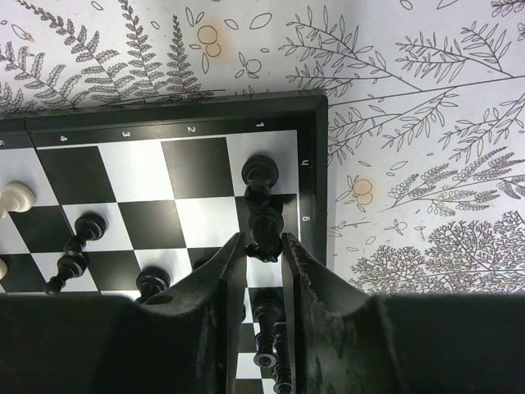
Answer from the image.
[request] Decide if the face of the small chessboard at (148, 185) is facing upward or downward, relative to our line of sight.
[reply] downward
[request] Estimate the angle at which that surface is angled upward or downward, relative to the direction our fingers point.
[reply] 20° upward
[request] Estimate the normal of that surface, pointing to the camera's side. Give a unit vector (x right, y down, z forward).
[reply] [-0.05, 0.48, -0.87]
